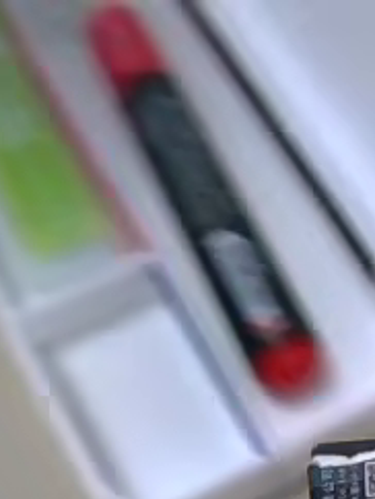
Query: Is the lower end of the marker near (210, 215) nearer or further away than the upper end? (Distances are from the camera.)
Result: Nearer.
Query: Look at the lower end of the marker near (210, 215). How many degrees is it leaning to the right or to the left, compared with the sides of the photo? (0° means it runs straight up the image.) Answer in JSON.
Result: {"direction": "right", "degrees": 28}
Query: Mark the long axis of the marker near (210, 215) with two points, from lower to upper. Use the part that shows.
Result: (303, 393) and (102, 7)
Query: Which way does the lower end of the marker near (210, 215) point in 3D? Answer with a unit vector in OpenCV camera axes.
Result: (0.37, 0.74, -0.56)
